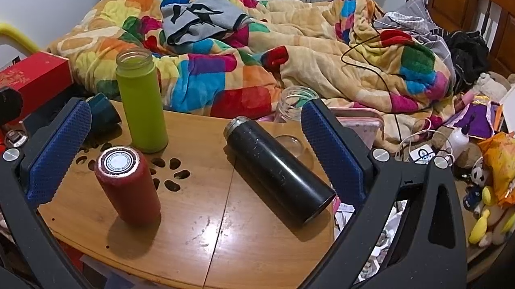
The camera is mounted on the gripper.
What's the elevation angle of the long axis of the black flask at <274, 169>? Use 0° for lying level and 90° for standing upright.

1°

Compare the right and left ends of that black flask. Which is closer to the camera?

right

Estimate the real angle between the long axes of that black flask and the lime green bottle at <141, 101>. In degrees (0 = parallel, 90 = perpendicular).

89°

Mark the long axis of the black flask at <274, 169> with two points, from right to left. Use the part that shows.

<321, 212> and <229, 122>

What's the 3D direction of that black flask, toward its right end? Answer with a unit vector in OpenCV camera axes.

x=0.61, y=0.62, z=-0.50

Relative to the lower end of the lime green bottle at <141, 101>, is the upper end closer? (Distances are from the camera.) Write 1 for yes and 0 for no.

1

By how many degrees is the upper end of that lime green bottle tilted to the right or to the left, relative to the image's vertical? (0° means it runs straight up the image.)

left by 12°

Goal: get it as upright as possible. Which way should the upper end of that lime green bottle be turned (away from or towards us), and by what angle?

turn it towards us by 2°

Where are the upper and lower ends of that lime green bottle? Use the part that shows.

<131, 48> and <153, 153>

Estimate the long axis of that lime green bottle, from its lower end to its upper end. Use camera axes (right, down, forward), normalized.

x=0.07, y=-0.69, z=-0.72

